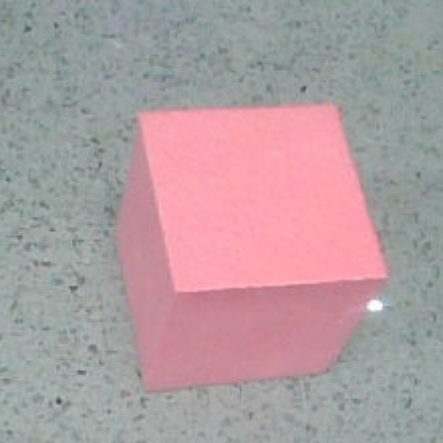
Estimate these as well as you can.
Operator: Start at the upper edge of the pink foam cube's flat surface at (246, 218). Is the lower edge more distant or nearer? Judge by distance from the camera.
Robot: Nearer
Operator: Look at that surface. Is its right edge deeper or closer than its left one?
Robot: Deeper
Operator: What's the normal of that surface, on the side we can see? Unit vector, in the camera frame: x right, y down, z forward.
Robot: (0.19, -0.57, -0.80)
